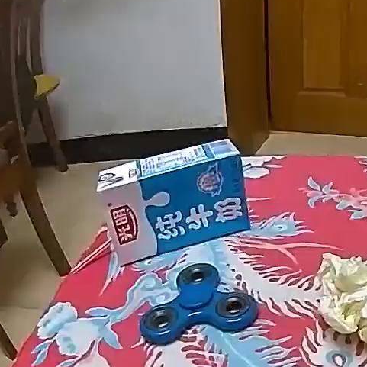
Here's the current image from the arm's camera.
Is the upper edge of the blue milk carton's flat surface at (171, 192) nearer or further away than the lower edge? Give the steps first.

Normal (right, down, forward): [0.13, 0.37, -0.92]
Result: nearer

